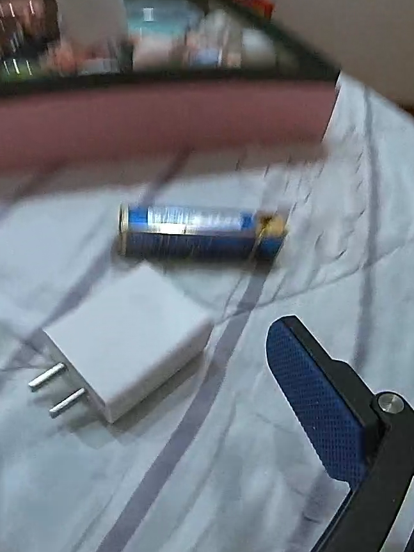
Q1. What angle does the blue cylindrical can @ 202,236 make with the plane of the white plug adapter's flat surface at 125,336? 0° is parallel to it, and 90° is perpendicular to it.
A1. 1°

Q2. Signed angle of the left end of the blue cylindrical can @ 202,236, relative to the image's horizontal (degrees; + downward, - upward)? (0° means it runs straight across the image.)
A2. -2

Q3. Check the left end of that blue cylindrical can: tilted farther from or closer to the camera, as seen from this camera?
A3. Closer

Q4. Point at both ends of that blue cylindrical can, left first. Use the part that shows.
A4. 118,232 and 285,238

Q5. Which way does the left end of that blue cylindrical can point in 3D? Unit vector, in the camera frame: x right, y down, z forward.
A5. (-0.97, -0.03, -0.23)

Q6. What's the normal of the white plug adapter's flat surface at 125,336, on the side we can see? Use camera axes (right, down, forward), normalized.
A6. (0.18, -0.59, -0.79)

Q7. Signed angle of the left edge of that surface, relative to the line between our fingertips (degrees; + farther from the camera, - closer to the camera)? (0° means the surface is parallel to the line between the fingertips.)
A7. 2

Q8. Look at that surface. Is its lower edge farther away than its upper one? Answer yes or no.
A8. No

